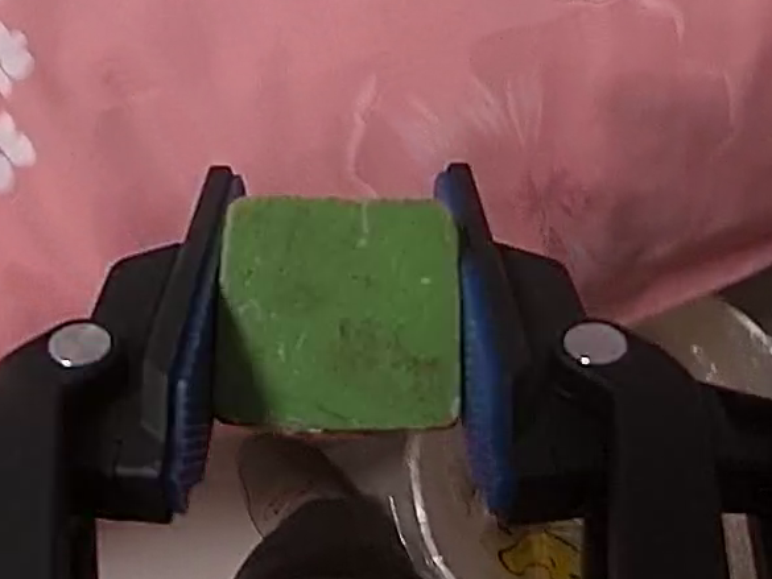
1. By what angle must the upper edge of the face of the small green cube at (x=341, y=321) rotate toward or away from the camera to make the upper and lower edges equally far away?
turn it 6° toward the camera
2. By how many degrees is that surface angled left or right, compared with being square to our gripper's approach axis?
8° left
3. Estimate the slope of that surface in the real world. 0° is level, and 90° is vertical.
6°
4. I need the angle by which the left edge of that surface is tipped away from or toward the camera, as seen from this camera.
6° away from the camera
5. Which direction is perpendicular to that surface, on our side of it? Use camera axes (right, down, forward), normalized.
x=-0.04, y=-0.15, z=-0.99
